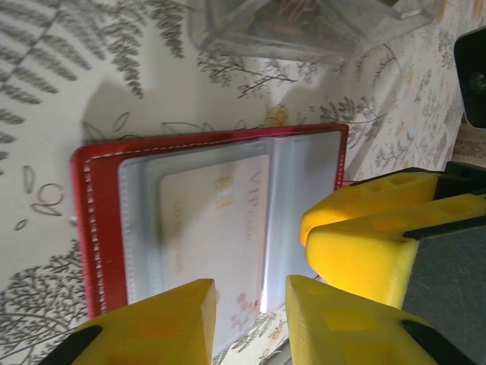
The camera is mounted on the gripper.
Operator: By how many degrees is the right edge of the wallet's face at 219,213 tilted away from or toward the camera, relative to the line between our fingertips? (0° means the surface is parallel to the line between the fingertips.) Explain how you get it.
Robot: Normal (right, down, forward): x=0.72, y=0.22, z=-0.65
Line between the fingertips: x=1.00, y=-0.02, z=-0.02
Result: Away by 47 degrees
